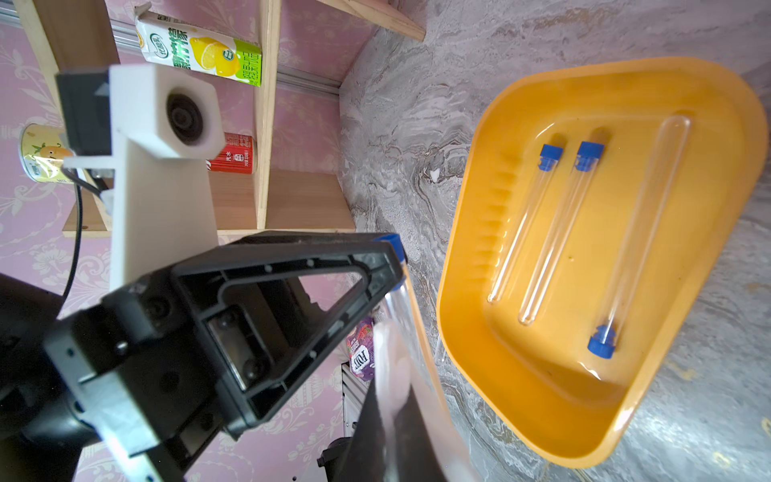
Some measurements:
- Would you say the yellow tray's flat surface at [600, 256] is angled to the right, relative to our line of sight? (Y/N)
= N
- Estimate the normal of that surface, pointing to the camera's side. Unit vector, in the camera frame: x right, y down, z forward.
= [-0.87, 0.04, -0.50]
